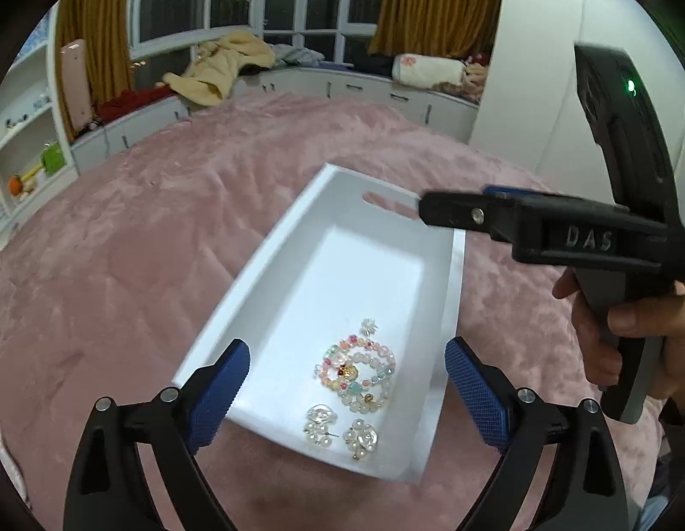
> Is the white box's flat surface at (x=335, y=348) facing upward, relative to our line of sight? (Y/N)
Y
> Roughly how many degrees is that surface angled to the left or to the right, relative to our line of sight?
right by 5°
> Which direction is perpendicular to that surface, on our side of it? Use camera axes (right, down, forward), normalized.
[0.11, -0.60, -0.79]
